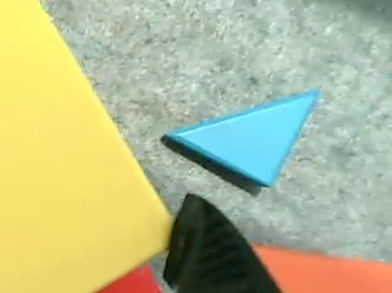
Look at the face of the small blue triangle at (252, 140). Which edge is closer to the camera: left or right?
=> the left edge
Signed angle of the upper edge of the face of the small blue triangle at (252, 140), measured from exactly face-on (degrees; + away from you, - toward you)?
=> 2
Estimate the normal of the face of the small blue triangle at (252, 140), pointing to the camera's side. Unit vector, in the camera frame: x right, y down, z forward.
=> (0.22, -0.02, -0.97)
